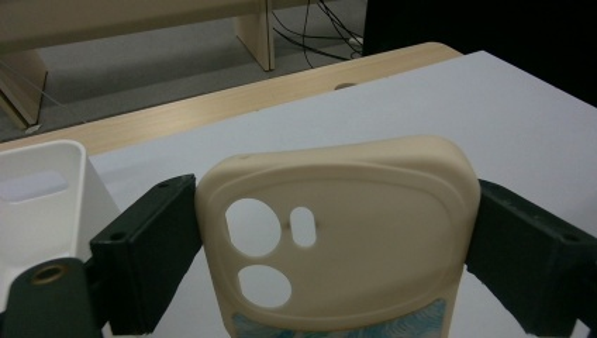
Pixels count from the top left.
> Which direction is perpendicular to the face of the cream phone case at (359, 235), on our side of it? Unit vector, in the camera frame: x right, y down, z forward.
[-0.10, 0.25, -0.96]
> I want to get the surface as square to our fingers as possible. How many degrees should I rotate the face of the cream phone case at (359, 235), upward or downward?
turn it 3° down
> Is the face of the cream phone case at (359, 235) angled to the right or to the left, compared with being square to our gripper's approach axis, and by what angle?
6° left
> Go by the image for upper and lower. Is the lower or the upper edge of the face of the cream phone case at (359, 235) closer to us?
upper
